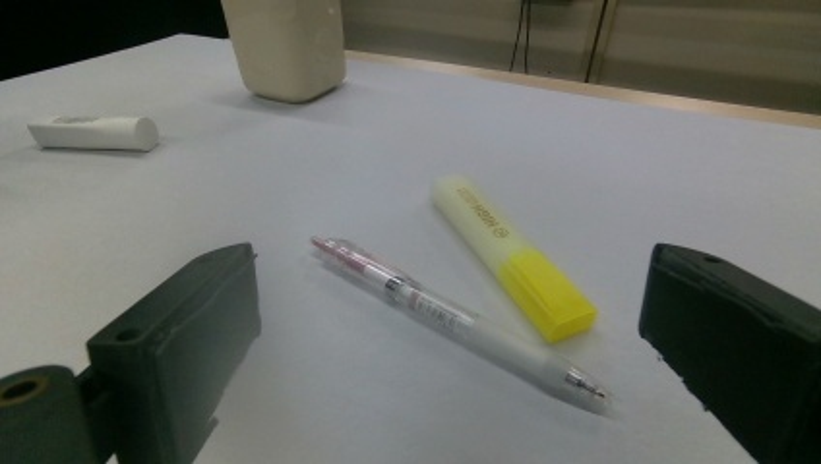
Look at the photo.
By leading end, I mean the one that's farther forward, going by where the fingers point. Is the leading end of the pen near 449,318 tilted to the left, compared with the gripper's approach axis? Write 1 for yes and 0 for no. 1
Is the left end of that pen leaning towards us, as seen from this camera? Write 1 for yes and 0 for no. 0
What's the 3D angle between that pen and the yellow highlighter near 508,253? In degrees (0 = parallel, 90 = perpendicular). 30°.
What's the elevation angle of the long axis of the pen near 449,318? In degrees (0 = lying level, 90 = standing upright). 2°.
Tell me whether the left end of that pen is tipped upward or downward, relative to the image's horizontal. Up.
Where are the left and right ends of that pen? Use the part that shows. 312,238 and 606,409
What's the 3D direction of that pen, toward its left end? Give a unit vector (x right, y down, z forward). x=-0.79, y=-0.39, z=0.46
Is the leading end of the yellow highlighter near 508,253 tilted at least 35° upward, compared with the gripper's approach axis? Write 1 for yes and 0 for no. 0
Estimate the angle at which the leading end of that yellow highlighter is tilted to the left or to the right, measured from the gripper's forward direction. 23° left.
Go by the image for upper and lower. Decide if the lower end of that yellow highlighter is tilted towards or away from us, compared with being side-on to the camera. Towards.
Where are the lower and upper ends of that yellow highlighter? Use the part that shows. 582,333 and 440,179
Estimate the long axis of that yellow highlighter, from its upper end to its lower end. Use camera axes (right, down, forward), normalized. x=0.38, y=0.56, z=-0.74
